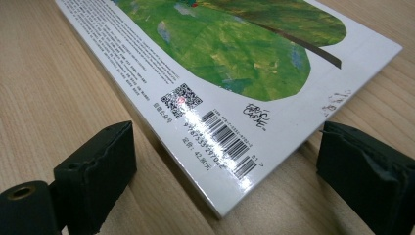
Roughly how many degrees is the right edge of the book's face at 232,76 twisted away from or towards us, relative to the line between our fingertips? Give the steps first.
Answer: Normal (right, down, forward): (-0.07, -0.46, -0.89)
Line between the fingertips: (1.00, 0.01, 0.01)
Result: Towards by 5 degrees.
